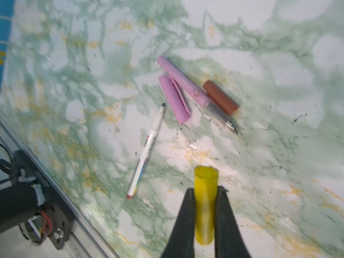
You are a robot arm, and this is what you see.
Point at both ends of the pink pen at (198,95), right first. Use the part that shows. (237,132) and (158,56)
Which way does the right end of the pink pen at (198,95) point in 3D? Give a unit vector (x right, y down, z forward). (0.66, 0.69, -0.30)
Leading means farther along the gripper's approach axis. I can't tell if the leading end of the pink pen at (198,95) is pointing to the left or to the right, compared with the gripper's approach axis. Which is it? To the left.
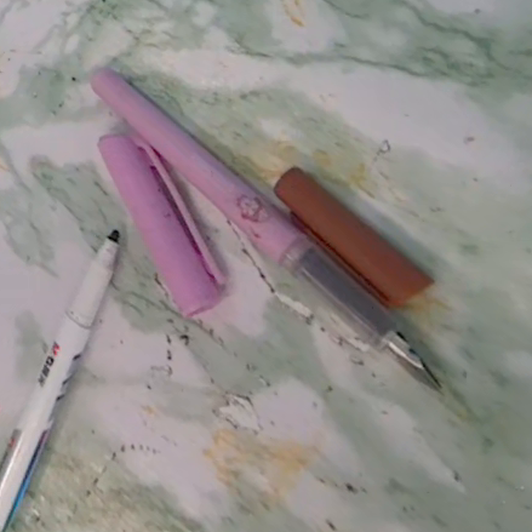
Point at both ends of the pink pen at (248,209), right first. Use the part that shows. (444,384) and (94,72)
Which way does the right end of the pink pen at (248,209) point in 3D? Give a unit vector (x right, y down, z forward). (0.72, 0.66, -0.19)
